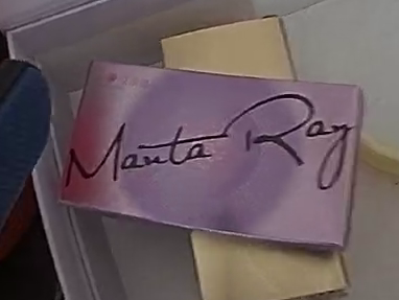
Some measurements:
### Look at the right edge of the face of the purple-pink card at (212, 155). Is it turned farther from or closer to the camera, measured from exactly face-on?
Closer.

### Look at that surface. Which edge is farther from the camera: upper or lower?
Upper.

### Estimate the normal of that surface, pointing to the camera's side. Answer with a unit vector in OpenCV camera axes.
(-0.25, -0.22, -0.94)

